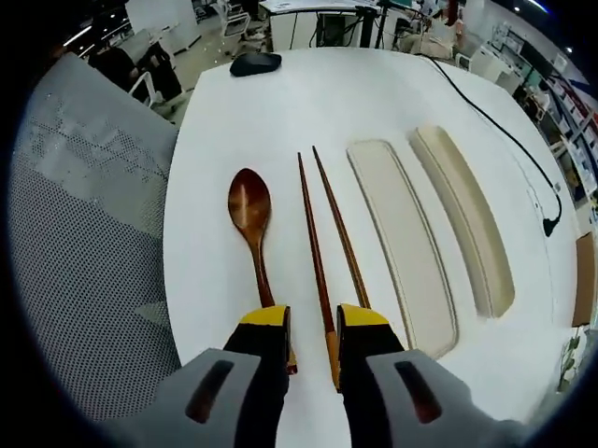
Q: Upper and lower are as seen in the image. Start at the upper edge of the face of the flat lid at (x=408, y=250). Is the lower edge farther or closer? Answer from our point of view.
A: closer
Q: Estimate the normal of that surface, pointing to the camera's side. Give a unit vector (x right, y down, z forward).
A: x=-0.06, y=-0.33, z=-0.94
